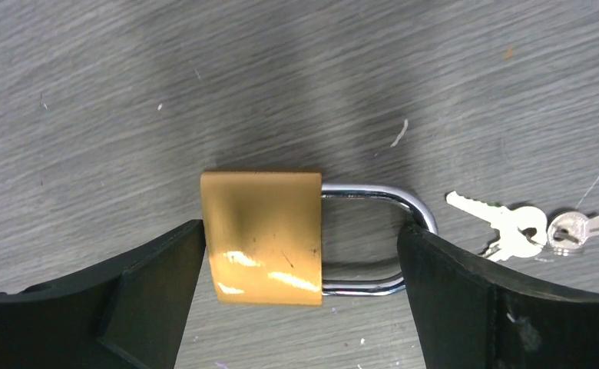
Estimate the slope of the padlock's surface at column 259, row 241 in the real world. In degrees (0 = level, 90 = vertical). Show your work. Normal (right, down, forward): (-0.09, 0.24, -0.97)
Up: (-0.12, 0.35, -0.93)
Result: 6 deg.
